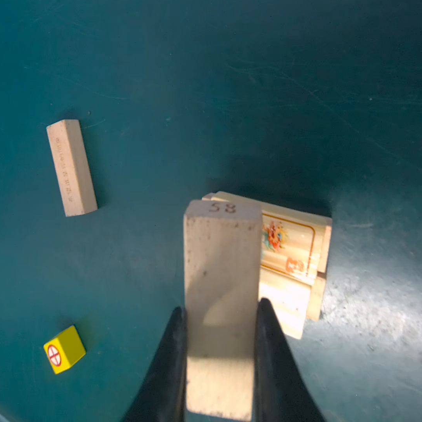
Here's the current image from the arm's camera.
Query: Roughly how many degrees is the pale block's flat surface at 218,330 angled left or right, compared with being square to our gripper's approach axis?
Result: left by 5°
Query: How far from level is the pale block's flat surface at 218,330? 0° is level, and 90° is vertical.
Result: 22°
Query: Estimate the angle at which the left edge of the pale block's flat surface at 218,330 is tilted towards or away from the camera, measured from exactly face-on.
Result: away from the camera by 3°
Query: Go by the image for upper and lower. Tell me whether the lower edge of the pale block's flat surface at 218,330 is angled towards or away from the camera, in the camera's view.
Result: away from the camera
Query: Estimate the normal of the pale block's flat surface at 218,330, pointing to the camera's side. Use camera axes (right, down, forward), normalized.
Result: [-0.06, 0.25, -0.97]
